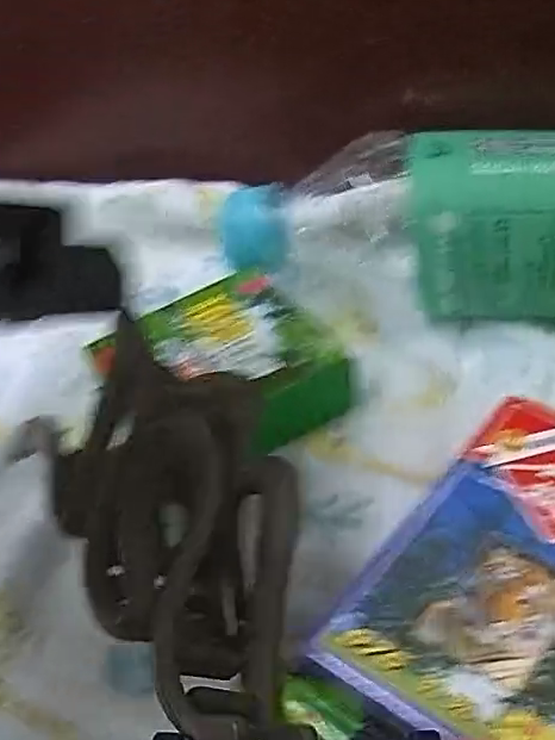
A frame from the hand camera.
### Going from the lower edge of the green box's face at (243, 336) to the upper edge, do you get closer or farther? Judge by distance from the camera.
Farther

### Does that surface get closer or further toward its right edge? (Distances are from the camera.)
Closer

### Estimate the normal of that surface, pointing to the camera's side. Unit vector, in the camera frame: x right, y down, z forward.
x=-0.16, y=-0.74, z=-0.65

